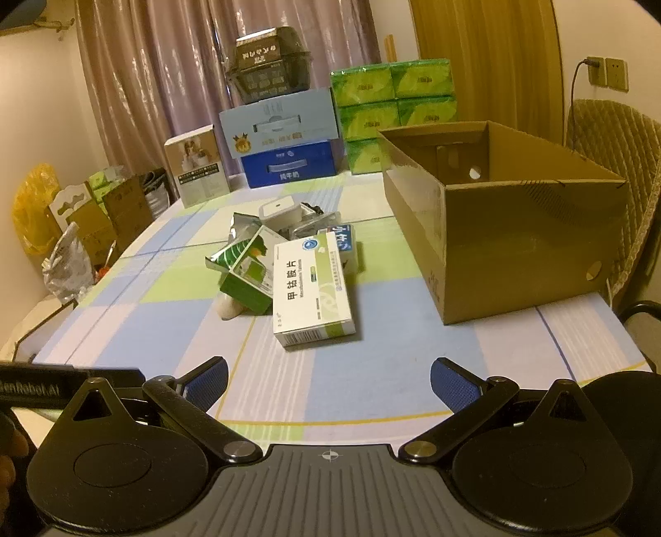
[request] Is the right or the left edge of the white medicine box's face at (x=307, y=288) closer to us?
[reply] The right edge.
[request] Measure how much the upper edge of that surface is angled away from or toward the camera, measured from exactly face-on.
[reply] Away from the camera by 39 deg.
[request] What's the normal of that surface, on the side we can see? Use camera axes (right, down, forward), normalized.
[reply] (-0.20, -0.66, -0.72)
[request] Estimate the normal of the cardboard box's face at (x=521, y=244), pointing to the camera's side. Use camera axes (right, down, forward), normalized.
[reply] (0.00, 0.53, -0.85)
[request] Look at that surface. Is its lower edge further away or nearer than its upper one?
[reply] Further away.
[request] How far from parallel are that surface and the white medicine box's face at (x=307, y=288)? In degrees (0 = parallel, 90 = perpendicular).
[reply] 75 deg.
